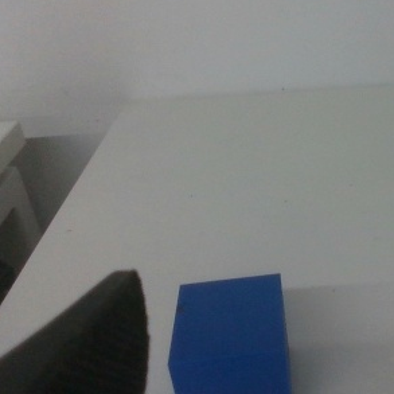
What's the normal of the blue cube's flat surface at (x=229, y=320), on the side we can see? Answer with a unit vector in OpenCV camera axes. (-0.15, -0.83, -0.53)
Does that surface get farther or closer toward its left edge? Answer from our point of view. farther
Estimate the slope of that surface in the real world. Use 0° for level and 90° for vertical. 2°
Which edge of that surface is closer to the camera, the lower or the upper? lower
